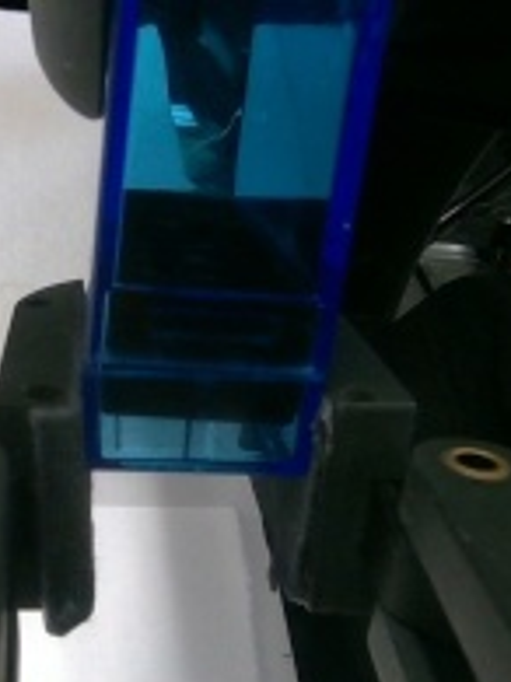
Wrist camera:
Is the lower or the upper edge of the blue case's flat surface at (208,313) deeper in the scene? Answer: the lower edge
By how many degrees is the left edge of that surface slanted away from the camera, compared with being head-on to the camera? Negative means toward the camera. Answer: -3
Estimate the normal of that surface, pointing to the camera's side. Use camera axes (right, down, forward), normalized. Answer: (0.10, 0.20, -0.97)
